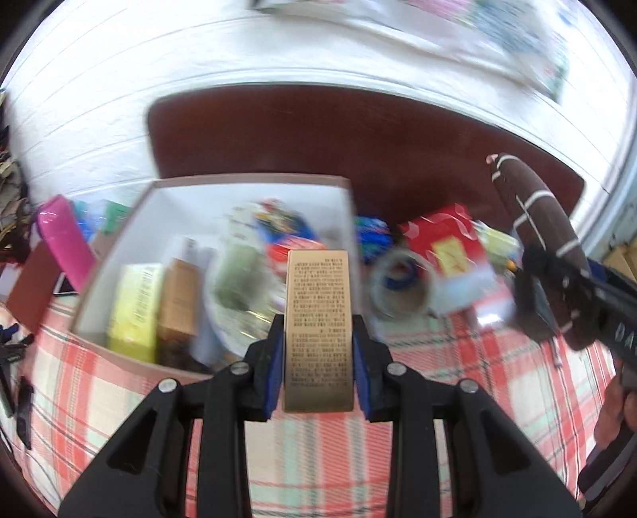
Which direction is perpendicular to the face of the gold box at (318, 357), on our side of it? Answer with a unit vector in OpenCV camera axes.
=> [-0.01, -0.35, -0.94]
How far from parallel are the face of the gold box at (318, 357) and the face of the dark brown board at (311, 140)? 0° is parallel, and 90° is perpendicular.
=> 66°
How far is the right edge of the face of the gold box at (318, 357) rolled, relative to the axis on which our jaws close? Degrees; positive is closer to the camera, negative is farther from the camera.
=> 1
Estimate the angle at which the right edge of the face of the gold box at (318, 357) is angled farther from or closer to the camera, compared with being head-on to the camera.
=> 1° closer to the camera
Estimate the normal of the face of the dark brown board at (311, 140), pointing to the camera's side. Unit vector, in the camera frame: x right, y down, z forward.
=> [0.18, 0.70, -0.69]
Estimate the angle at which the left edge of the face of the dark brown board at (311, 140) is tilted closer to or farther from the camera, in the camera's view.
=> 9° closer to the camera
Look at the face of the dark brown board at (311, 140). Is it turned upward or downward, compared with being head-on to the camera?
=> downward
